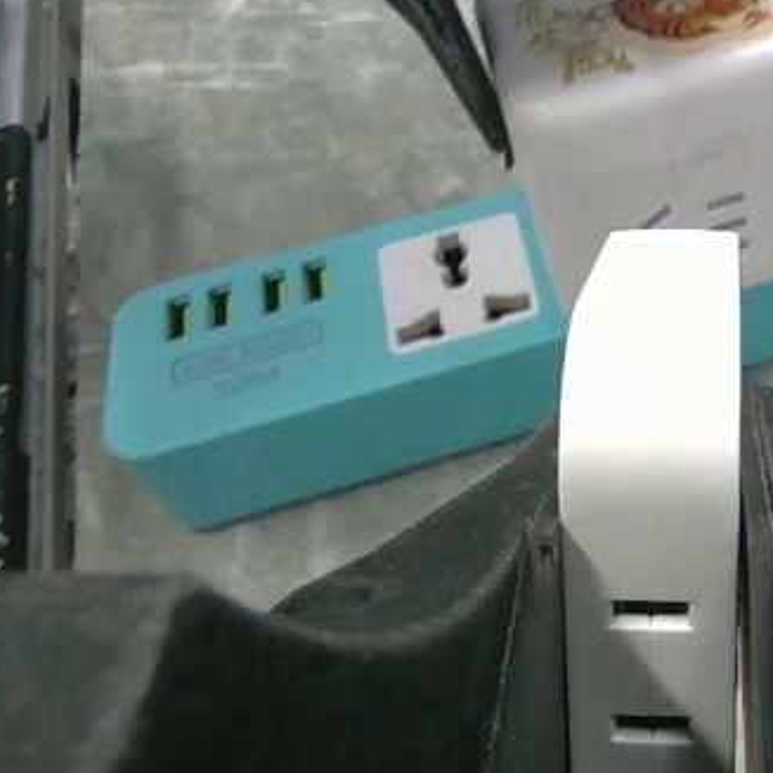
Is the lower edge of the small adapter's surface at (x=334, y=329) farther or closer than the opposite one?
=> Closer
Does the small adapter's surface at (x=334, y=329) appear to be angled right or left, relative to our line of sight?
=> Left
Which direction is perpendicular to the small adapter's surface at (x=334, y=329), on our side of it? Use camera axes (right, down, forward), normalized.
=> (-0.32, -0.51, -0.80)
